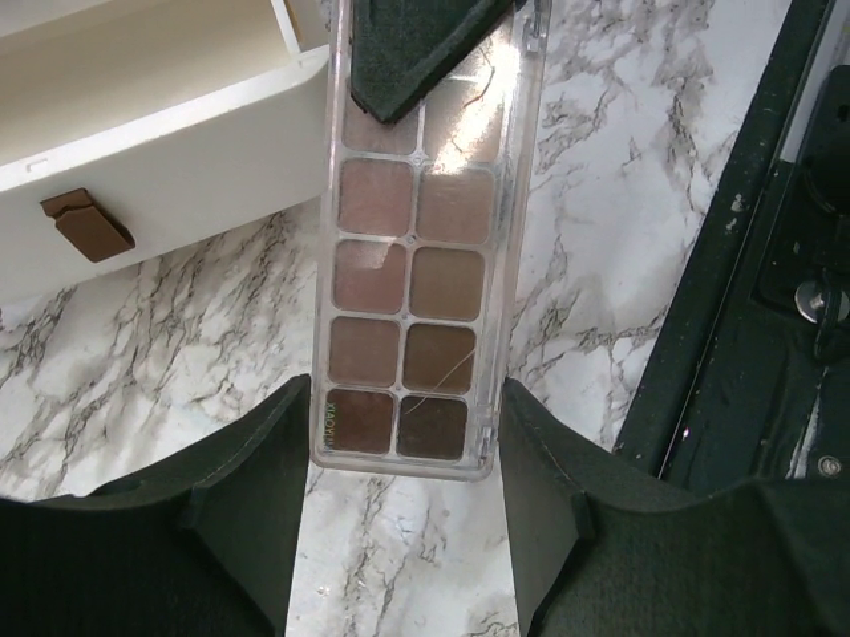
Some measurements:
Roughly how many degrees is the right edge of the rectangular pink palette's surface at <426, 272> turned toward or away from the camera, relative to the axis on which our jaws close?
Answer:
2° toward
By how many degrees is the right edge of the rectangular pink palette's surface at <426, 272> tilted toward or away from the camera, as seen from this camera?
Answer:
2° toward
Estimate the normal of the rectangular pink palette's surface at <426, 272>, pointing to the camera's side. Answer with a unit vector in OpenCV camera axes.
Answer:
[-0.04, 0.09, -0.99]
